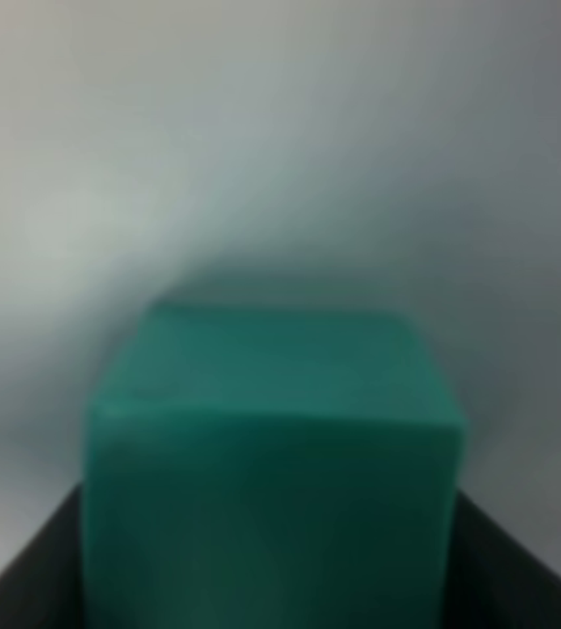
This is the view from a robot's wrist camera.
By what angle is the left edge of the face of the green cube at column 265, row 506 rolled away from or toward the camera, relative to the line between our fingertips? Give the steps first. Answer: Normal (right, down, forward): (0.03, 0.25, -0.97)
Line between the fingertips: (0.99, 0.01, 0.11)
Result: 4° away from the camera
